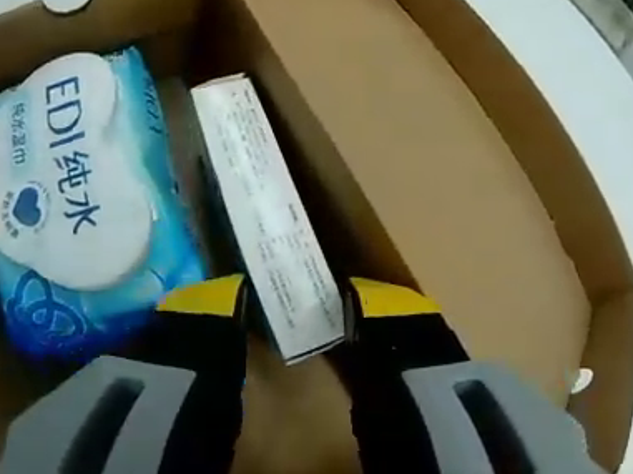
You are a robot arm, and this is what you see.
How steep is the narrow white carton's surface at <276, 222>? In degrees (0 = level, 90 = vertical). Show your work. Normal (right, down, forward): (0.21, -0.23, -0.95)
Up: (0.27, -0.24, -0.93)
Result: 3 degrees
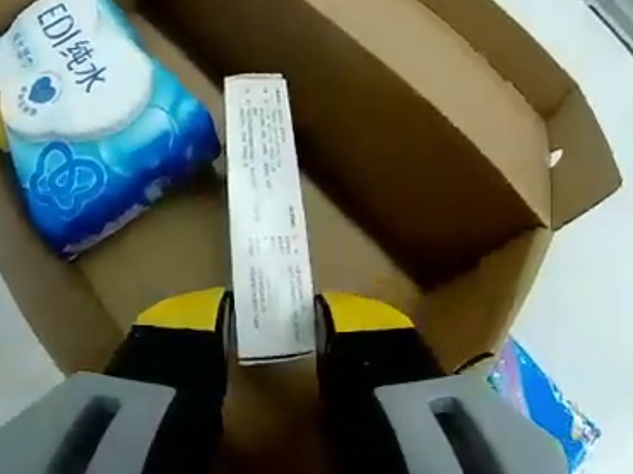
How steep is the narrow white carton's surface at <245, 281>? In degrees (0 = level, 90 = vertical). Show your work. Normal (right, down, forward): (0.23, -0.21, -0.95)
Up: (0.27, -0.26, -0.93)
Result: 4 degrees
